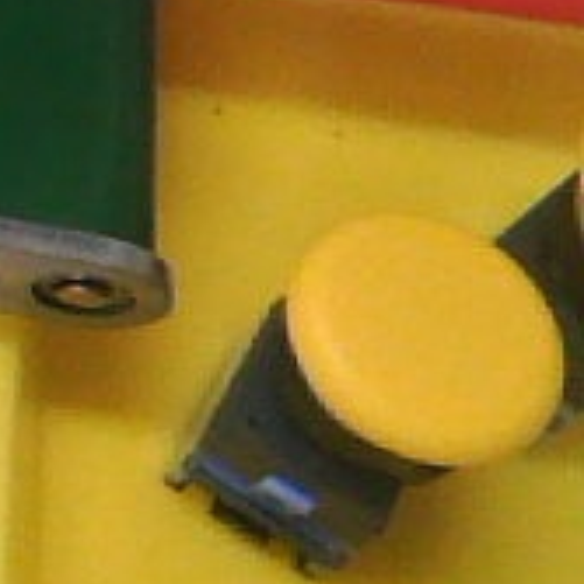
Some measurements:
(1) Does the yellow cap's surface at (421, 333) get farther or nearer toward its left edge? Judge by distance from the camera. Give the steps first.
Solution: Normal (right, down, forward): (0.31, -0.34, -0.89)
Result: Nearer
